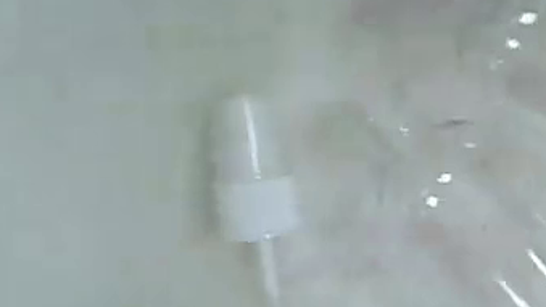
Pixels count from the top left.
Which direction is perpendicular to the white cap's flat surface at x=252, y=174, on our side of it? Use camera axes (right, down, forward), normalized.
(-0.25, 0.02, -0.97)
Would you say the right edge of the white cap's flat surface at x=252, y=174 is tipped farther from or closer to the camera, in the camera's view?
closer to the camera
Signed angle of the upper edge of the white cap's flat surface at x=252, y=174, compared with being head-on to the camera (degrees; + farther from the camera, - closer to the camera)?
-3
